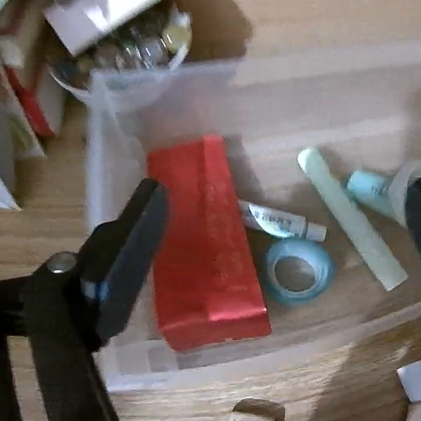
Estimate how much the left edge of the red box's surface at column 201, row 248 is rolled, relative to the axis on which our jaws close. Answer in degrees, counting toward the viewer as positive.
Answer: -4
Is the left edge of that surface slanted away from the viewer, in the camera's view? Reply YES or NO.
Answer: YES
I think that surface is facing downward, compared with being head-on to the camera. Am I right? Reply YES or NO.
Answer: NO
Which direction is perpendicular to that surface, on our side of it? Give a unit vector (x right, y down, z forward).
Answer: x=-0.20, y=-0.57, z=-0.80
